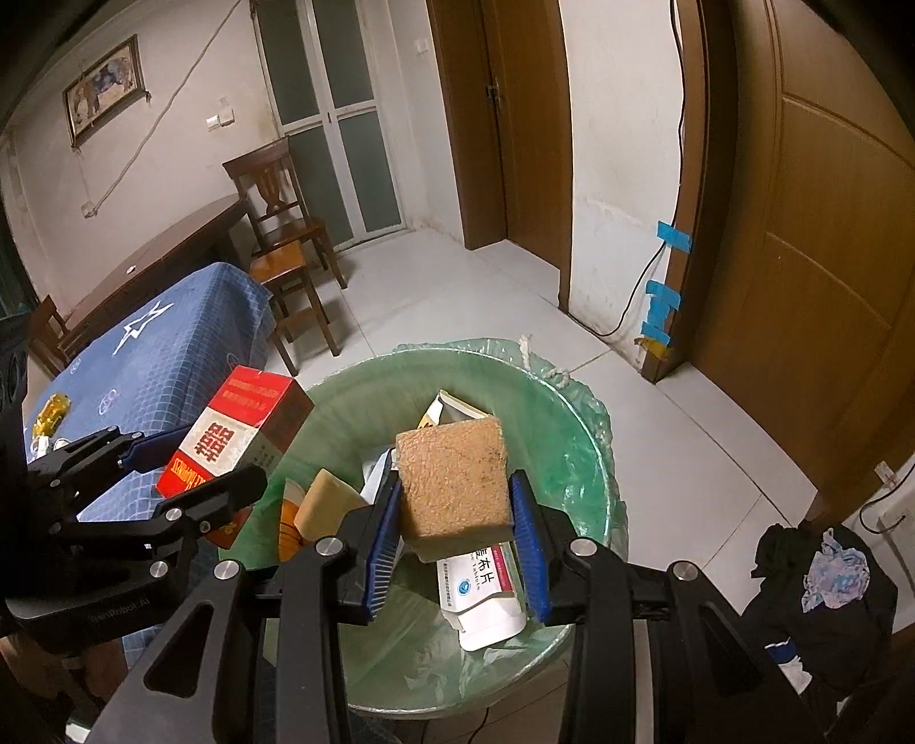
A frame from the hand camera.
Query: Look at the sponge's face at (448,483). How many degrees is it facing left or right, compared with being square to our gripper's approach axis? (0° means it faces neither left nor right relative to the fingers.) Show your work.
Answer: Normal (right, down, forward): [-0.07, -0.52, -0.85]
Fingers: [0.00, -0.21, 0.98]
Result: 6° left
